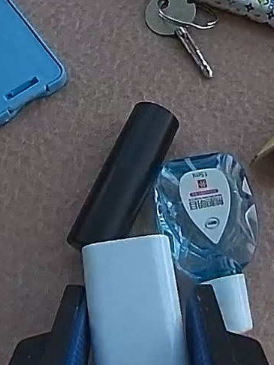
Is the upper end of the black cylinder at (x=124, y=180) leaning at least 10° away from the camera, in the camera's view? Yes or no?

yes

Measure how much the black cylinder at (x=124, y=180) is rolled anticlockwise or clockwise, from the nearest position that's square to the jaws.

28° clockwise

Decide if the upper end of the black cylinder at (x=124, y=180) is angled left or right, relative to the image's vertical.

right

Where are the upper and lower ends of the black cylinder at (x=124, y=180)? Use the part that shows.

(x=160, y=105) and (x=89, y=254)

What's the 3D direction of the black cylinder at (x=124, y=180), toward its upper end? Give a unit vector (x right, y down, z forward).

(0.40, -0.86, 0.31)

